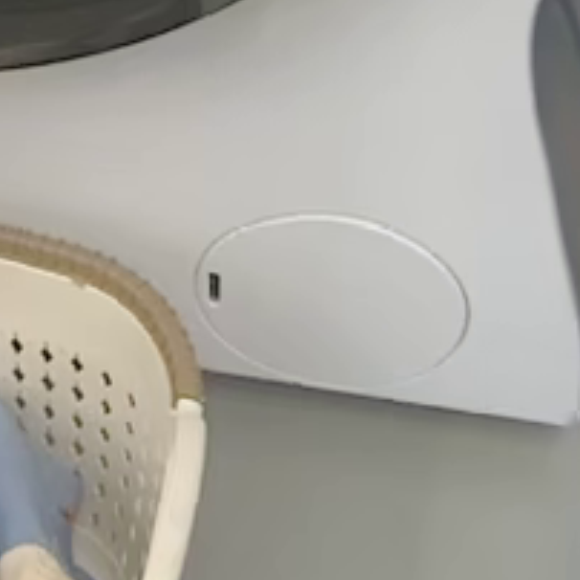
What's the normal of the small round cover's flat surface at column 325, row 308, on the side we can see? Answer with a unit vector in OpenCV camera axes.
(-0.13, 0.79, -0.60)
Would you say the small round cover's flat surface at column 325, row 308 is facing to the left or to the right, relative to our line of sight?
To the left.
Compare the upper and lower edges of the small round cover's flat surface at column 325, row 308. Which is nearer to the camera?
The upper edge.
